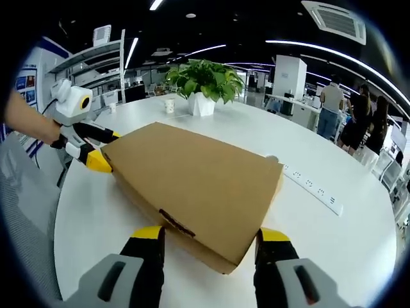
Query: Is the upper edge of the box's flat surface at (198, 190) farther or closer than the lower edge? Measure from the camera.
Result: farther
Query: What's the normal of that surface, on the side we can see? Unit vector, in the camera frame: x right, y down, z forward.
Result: [0.01, -0.84, -0.54]
